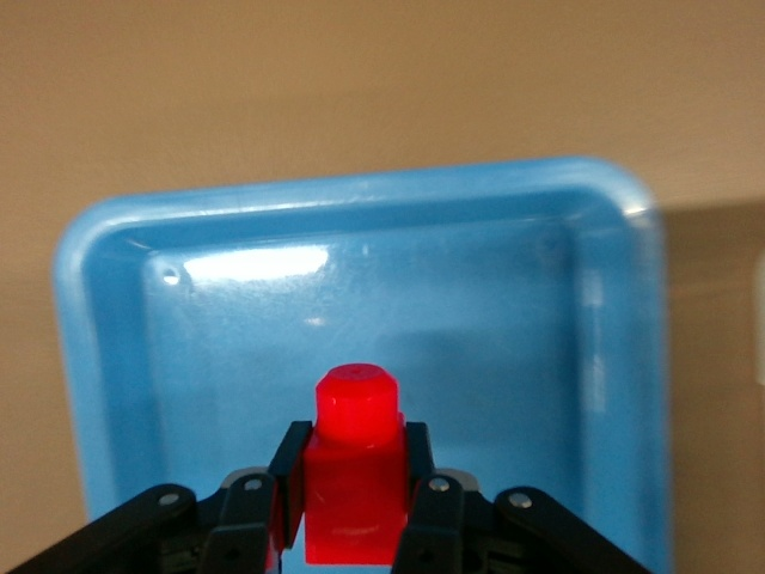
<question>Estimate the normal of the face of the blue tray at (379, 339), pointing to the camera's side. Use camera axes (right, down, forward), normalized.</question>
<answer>(-0.03, 0.09, -1.00)</answer>
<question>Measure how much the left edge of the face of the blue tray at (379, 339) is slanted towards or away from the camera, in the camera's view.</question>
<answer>2 deg away</answer>
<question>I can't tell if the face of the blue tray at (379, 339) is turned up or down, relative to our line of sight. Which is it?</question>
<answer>Down</answer>
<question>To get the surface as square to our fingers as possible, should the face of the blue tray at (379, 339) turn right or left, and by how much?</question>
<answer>Turn it 1 deg right</answer>
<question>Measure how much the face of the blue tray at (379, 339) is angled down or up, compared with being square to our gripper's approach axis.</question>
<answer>1 deg down</answer>
